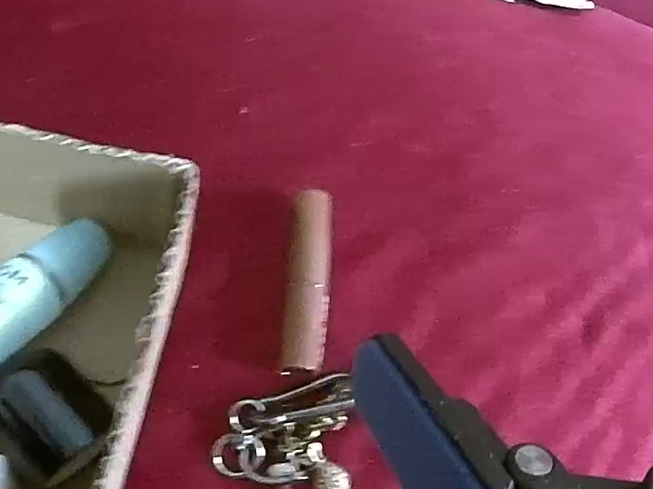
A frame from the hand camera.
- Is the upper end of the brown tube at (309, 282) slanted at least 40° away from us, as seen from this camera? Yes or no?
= no
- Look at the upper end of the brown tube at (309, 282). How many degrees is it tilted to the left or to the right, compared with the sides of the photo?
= right by 4°
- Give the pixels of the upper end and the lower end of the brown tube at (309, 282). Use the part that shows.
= (313, 190) and (301, 374)
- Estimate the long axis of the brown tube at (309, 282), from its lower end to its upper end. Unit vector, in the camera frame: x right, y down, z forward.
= x=0.02, y=-0.92, z=0.39
